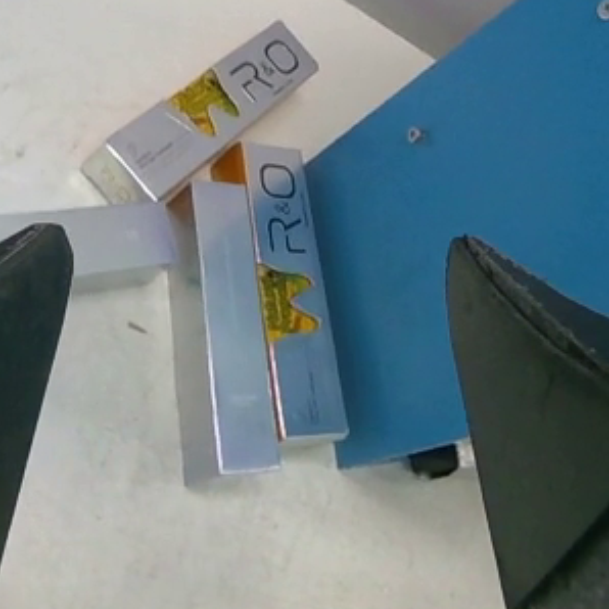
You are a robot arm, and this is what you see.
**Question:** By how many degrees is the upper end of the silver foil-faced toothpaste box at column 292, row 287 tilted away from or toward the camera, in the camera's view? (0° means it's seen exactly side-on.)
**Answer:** away from the camera by 15 degrees

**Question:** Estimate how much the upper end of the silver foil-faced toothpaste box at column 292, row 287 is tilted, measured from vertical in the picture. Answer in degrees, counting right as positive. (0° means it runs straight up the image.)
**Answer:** -9

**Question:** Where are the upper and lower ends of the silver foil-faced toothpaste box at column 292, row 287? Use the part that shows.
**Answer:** column 267, row 138 and column 317, row 443

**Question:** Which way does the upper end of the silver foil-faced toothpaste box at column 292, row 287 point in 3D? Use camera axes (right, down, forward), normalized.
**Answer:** x=-0.16, y=-0.96, z=0.23

